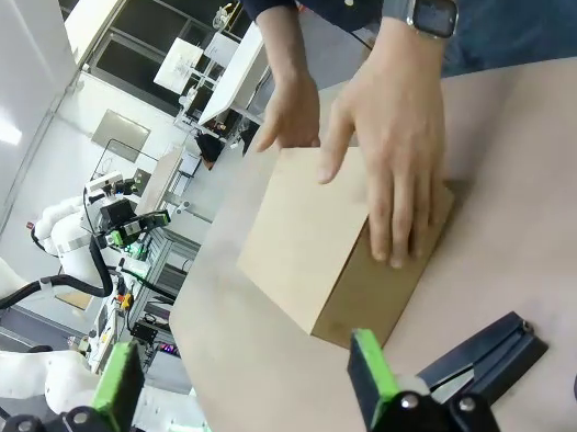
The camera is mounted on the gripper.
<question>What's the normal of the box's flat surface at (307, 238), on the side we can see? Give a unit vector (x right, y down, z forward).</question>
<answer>(-0.81, -0.40, -0.43)</answer>
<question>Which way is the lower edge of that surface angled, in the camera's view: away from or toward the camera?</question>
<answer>toward</answer>
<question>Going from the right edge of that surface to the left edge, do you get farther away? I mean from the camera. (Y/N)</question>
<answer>Y</answer>
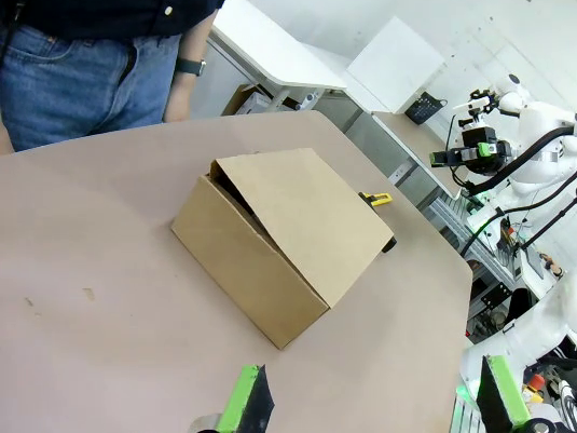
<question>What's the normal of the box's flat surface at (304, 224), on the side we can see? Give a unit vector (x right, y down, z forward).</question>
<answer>(0.54, -0.67, -0.51)</answer>
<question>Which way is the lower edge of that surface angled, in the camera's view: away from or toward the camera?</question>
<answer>toward</answer>
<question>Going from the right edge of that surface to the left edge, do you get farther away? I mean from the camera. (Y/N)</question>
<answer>N</answer>
